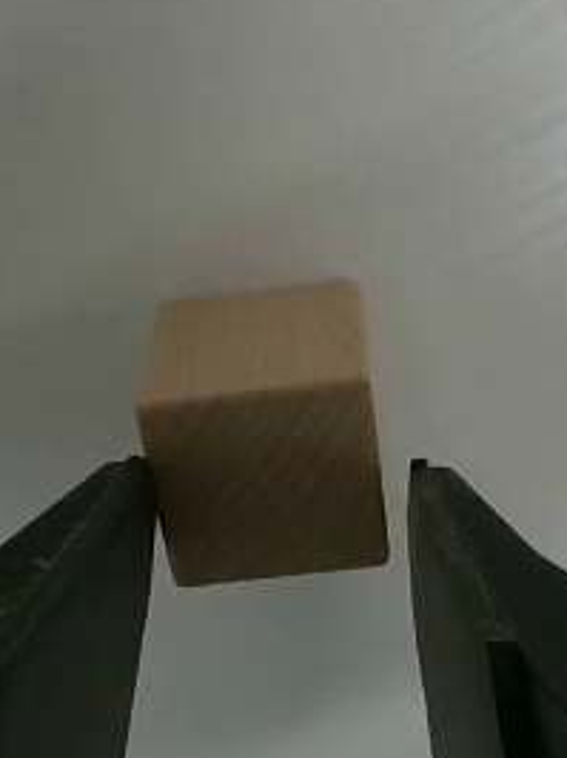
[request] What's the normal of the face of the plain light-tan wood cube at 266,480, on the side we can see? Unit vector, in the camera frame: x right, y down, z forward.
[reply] [-0.01, 0.51, -0.86]
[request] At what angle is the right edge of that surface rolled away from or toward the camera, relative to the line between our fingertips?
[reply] 1 degree away from the camera
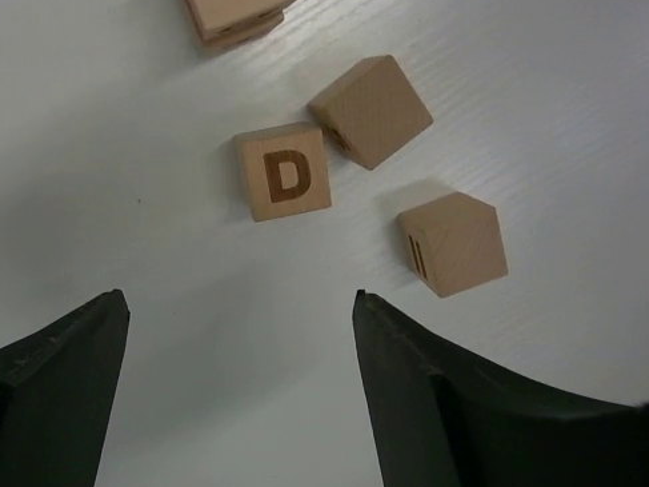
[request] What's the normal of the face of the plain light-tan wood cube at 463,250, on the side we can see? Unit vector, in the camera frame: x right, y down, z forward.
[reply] [0.18, 0.29, -0.94]
